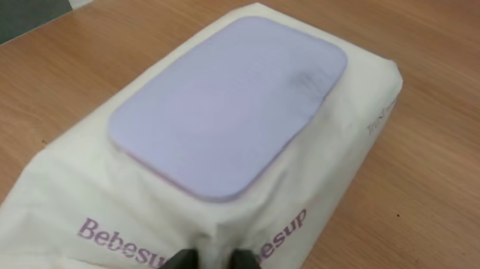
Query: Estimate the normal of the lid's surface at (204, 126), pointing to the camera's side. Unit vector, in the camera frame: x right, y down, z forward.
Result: (0.07, -0.56, -0.83)
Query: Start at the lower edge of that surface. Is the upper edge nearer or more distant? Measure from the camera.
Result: More distant
